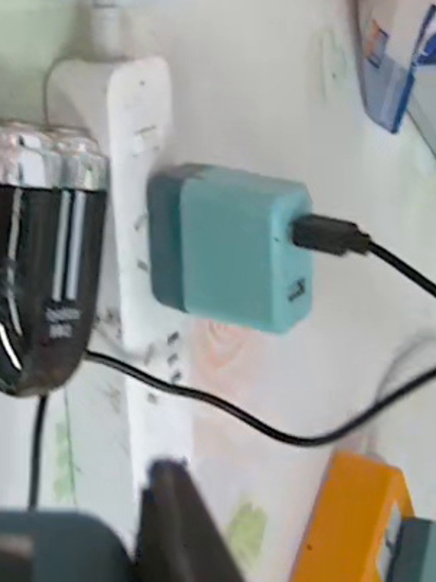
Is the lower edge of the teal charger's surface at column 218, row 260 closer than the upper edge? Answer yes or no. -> no
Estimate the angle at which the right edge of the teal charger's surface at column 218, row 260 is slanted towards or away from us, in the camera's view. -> towards by 31°
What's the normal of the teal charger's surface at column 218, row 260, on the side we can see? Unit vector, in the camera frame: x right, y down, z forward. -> x=-0.49, y=0.31, z=-0.82
